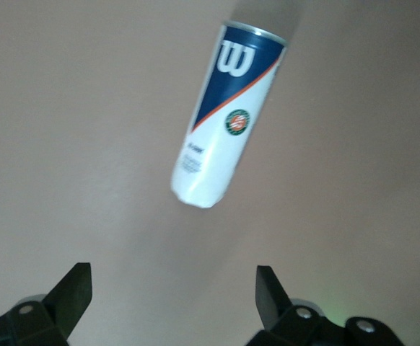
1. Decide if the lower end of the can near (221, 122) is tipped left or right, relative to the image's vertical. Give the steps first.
Ends: lower (190, 205); upper (257, 27)
Result: left
